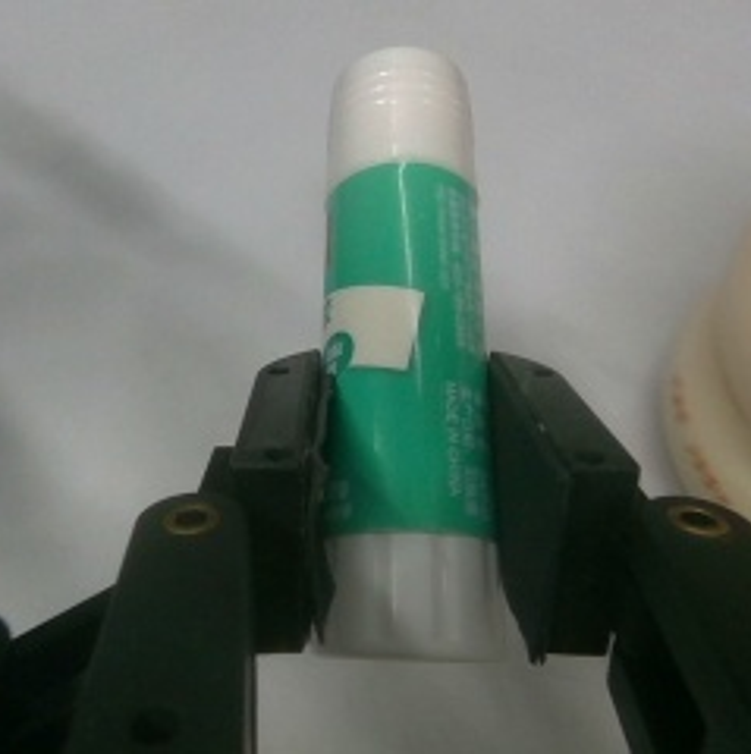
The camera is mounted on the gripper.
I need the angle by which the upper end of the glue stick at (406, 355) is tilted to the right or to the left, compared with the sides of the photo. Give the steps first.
Ends: upper (395, 48); lower (415, 656)
Result: 2 degrees to the left
